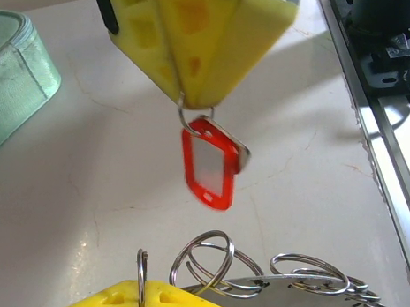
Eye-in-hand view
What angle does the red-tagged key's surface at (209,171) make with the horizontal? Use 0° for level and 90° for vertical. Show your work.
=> Normal (right, down, forward): [-0.51, 0.60, -0.61]
Up: [-0.12, -0.65, -0.75]
Result: 83 degrees
